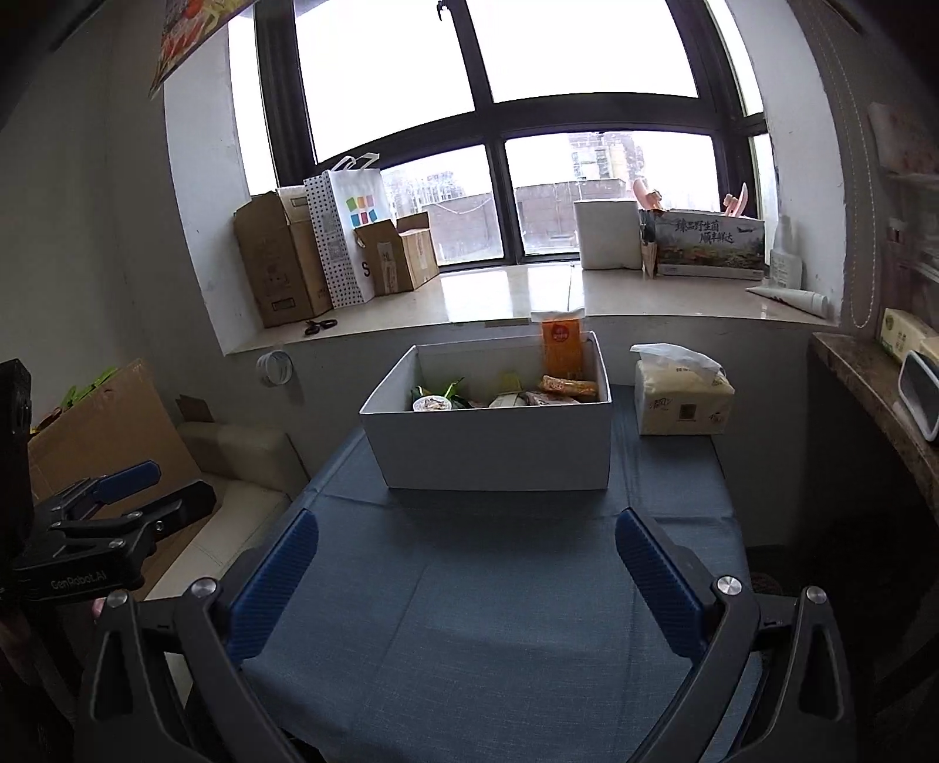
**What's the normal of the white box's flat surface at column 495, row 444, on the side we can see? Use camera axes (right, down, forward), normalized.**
(-0.20, 0.47, -0.86)

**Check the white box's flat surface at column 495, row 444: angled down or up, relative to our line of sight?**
down

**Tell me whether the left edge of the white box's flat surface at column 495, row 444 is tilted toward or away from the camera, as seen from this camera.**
away from the camera

